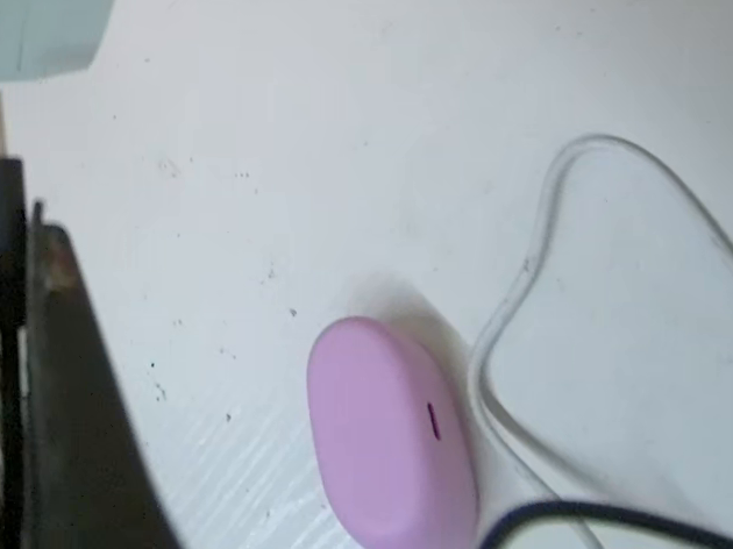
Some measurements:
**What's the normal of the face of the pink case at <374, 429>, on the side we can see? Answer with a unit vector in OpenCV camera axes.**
[-0.51, -0.13, -0.85]

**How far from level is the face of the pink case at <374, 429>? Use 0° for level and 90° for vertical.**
5 deg.

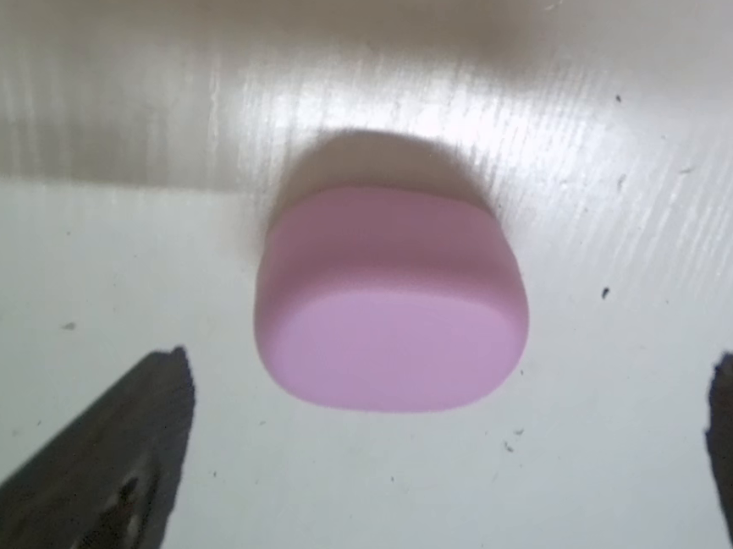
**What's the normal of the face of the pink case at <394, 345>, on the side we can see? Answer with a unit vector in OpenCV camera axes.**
[0.02, 0.67, -0.75]

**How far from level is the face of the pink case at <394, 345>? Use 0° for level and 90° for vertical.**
2 deg.

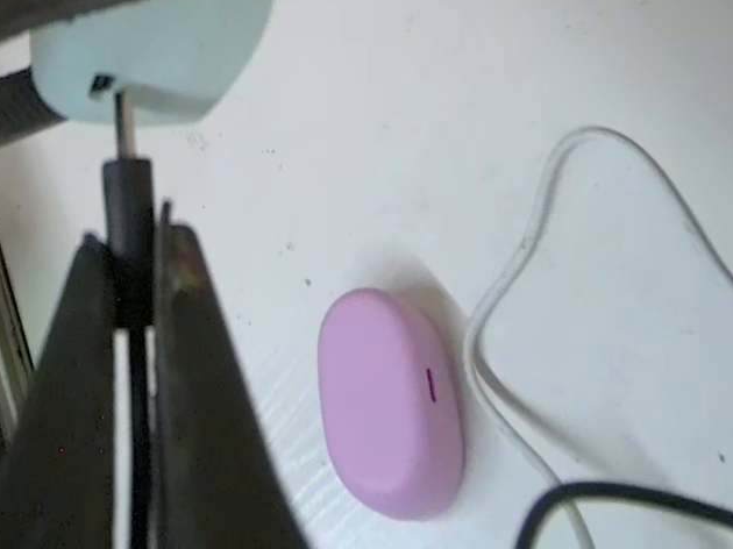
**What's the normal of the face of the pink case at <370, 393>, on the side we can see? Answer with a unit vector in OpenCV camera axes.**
[-0.49, -0.14, -0.86]

